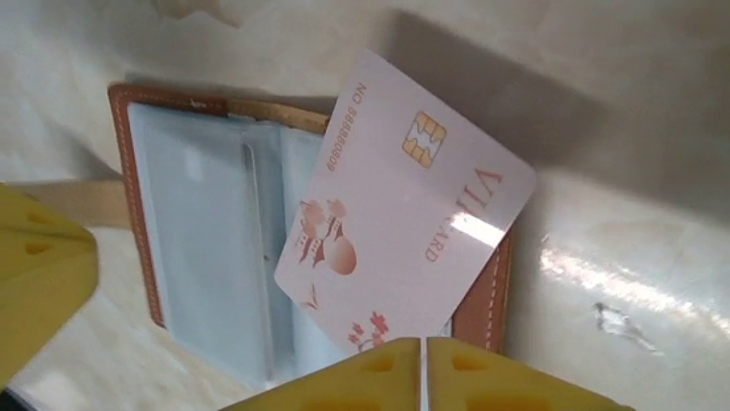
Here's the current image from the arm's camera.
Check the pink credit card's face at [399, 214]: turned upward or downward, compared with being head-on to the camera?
Down.

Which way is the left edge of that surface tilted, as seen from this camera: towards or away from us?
Away.

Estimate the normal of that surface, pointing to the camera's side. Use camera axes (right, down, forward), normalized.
(-0.64, 0.29, -0.71)

